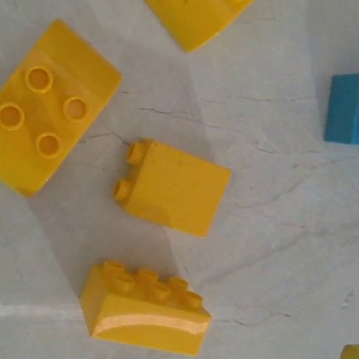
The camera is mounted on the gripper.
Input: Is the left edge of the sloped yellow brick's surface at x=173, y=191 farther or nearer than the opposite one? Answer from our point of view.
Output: Nearer
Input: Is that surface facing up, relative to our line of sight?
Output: Nope
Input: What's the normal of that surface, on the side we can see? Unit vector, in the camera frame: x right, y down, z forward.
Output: x=0.34, y=0.18, z=-0.92
